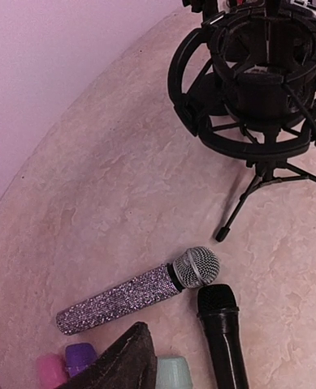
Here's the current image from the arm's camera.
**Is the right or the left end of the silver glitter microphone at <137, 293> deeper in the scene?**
left

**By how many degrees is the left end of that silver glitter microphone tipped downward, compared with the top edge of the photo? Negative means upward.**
23

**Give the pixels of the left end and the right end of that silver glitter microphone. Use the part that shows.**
<57, 326> and <217, 258>

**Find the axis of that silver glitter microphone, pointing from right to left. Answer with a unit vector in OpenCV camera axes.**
(-0.88, 0.43, 0.19)

